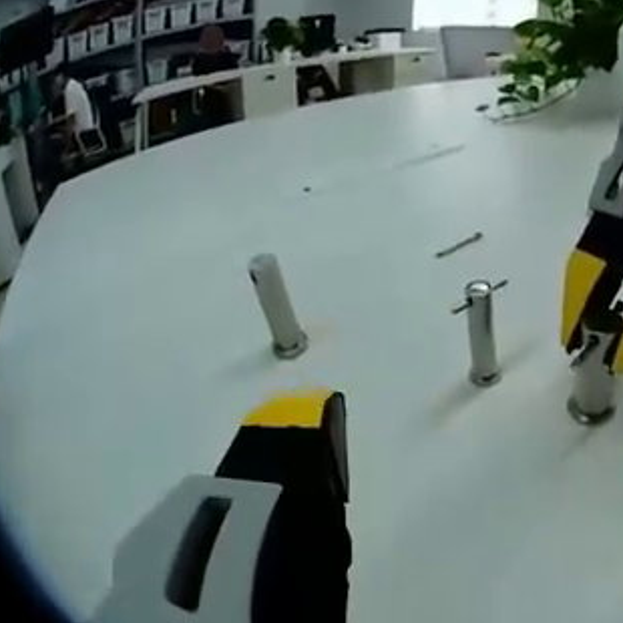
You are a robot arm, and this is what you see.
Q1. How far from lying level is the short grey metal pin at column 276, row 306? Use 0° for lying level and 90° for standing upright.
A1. 88°

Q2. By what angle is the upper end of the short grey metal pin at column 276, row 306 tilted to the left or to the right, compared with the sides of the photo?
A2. to the left by 20°

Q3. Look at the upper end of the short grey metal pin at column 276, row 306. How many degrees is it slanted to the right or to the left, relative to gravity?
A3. to the left by 1°

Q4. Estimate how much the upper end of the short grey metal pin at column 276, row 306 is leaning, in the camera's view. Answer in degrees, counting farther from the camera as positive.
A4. -33

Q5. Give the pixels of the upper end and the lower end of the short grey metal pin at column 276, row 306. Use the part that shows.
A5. column 259, row 255 and column 296, row 356

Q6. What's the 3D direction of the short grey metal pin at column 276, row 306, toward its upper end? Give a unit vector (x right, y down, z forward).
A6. [-0.26, -0.79, -0.56]

